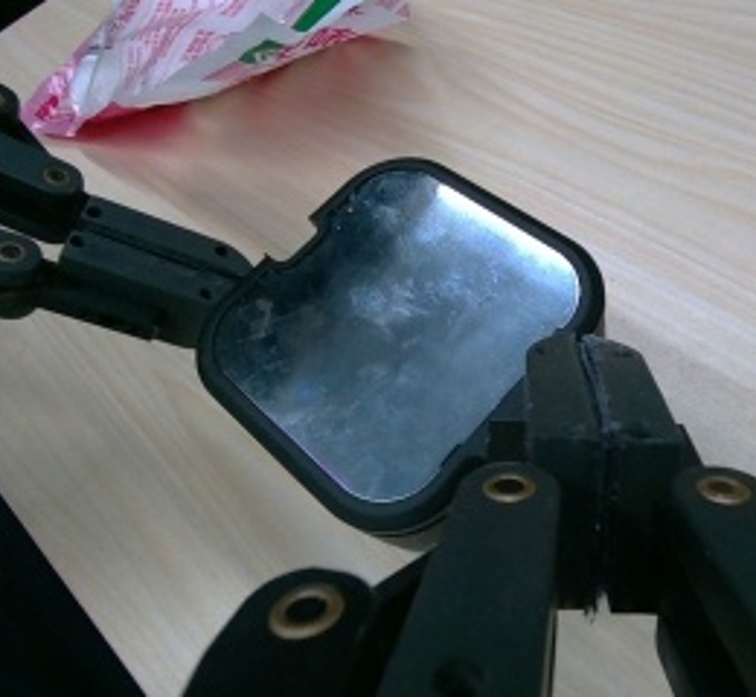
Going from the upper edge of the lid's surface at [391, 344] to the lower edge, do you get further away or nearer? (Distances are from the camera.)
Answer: nearer
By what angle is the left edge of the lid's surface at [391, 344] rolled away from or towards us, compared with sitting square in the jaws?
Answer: away by 5 degrees
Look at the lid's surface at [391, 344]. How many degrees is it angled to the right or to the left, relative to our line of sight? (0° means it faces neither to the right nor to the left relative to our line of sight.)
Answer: left by 17 degrees
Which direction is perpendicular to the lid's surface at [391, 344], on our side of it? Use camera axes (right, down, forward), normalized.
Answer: (-0.29, -0.38, -0.88)
